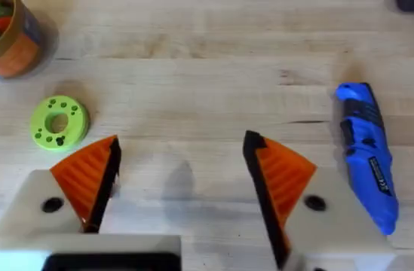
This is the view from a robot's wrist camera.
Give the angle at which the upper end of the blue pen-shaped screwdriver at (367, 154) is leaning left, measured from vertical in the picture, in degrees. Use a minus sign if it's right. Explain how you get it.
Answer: Ends: upper (351, 80); lower (385, 235)
Result: 12
